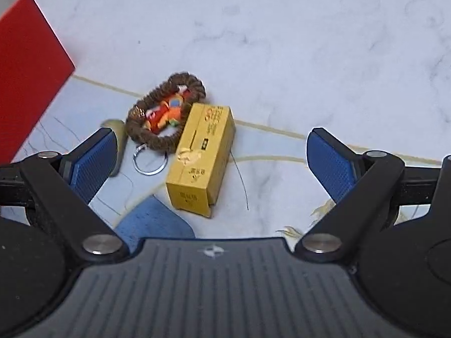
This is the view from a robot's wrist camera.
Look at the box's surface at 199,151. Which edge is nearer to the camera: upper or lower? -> Lower.
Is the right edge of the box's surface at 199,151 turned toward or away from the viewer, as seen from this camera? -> Toward.
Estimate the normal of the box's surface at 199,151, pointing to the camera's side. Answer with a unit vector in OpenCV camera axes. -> [-0.20, -0.48, -0.85]
